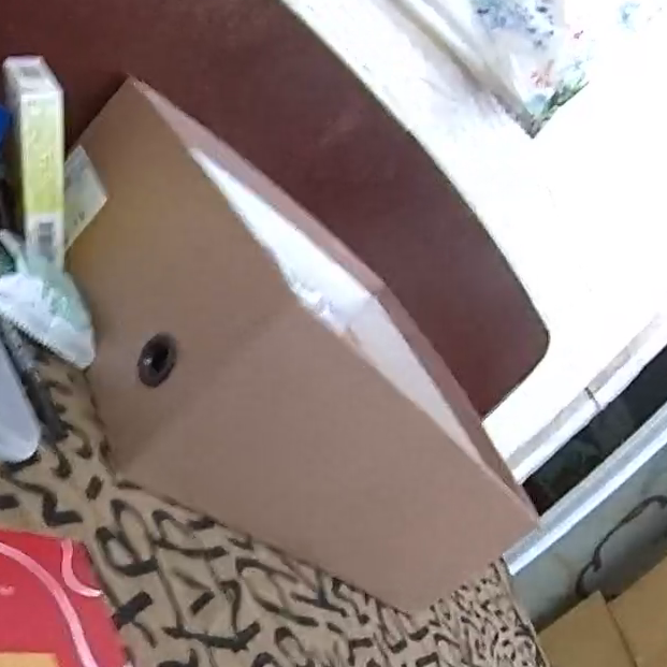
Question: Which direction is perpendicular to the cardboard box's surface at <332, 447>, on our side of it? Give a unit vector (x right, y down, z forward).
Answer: (0.37, 0.63, -0.69)

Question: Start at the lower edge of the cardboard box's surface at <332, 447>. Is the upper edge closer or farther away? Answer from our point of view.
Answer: closer

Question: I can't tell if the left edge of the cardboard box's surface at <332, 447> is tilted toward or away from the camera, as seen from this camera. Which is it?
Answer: toward

